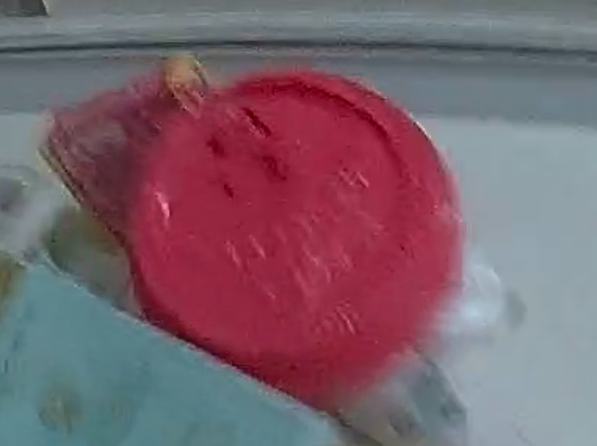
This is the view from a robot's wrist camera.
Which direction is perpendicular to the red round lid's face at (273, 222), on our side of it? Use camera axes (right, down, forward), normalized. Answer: (-0.12, -0.40, -0.91)
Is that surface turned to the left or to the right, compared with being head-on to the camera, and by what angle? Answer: 9° left
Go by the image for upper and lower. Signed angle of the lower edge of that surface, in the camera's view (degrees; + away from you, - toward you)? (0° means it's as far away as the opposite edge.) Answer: -24
